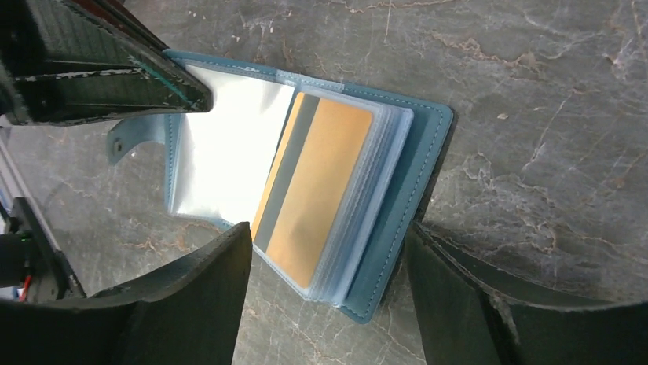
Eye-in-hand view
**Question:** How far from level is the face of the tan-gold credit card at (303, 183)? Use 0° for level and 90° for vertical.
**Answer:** 8°

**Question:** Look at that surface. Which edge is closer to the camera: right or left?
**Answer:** the right edge

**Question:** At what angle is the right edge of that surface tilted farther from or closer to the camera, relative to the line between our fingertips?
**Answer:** 40° closer to the camera

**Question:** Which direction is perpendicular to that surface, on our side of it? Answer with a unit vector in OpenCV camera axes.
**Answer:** [-0.67, -0.13, -0.74]

